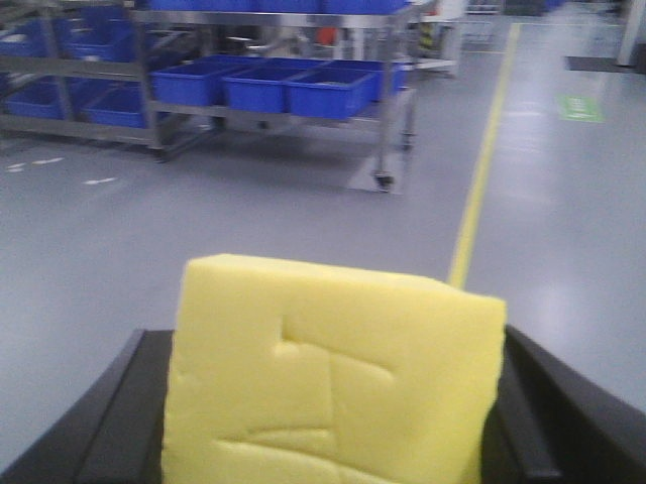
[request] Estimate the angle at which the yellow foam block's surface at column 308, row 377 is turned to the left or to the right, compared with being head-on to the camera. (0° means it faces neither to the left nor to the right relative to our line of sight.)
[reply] To the left by 4°
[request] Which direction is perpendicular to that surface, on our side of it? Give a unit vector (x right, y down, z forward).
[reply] x=-0.03, y=0.04, z=-1.00
